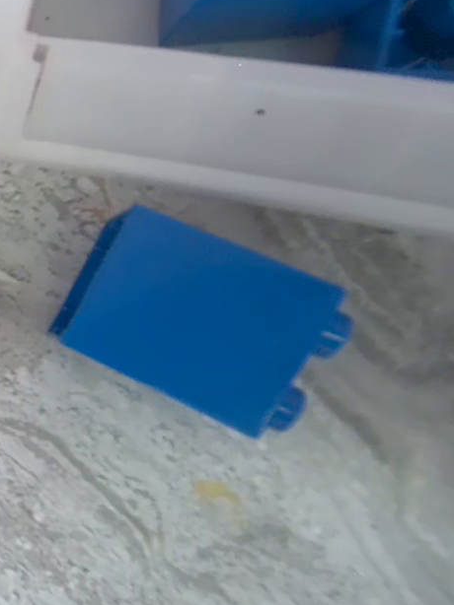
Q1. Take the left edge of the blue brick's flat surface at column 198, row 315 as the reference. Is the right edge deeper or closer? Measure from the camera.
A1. Deeper.

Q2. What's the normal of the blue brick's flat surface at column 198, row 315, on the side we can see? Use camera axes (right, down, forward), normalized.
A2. x=0.27, y=0.00, z=-0.96

